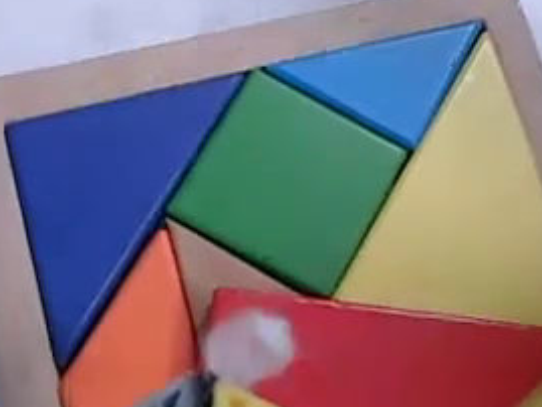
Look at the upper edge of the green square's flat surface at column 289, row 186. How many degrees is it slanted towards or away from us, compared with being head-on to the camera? 20° away from us.
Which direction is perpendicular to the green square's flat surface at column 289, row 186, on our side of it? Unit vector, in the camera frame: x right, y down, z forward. [0.10, -0.32, -0.94]
